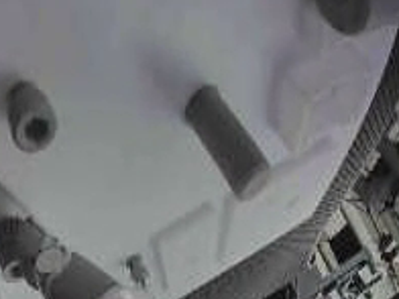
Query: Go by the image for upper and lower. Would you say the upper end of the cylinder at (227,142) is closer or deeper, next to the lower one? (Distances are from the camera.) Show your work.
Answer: Ends: upper (193,96); lower (258,190)
Axis, lower to upper (right, down, forward): [-0.55, -0.67, 0.49]
Result: deeper
